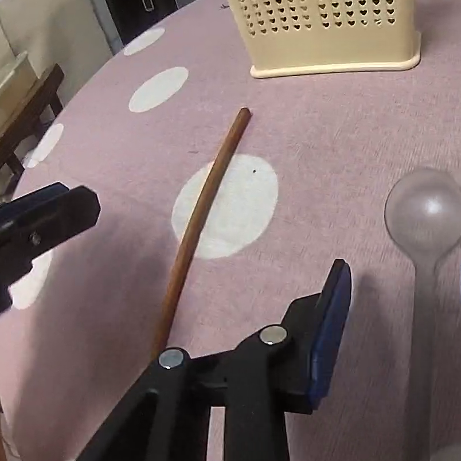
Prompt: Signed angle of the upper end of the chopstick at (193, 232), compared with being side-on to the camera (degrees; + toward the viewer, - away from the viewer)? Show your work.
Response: Ends: upper (247, 108); lower (156, 361)
Axis, lower to upper (right, down, forward): (0.30, -0.85, 0.43)
Result: -27

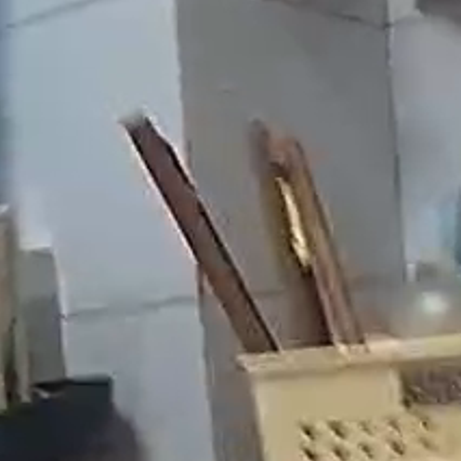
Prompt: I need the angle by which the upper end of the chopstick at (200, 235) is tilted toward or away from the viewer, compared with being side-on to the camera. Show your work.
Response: Ends: upper (136, 113); lower (265, 358)
Axis, lower to upper (right, down, forward): (-0.46, -0.88, 0.11)
Result: 7° away from the viewer

